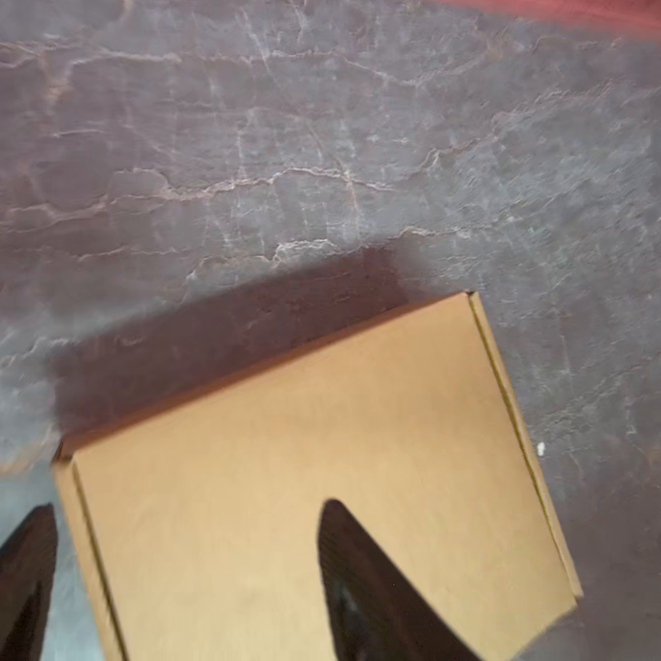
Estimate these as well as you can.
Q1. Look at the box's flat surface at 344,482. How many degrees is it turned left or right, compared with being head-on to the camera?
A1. right by 35°

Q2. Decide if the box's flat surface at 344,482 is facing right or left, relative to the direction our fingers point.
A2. right

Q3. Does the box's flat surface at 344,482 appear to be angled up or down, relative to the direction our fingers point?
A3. up

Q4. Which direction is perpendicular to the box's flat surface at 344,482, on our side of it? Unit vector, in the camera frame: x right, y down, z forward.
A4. (0.55, -0.10, -0.83)

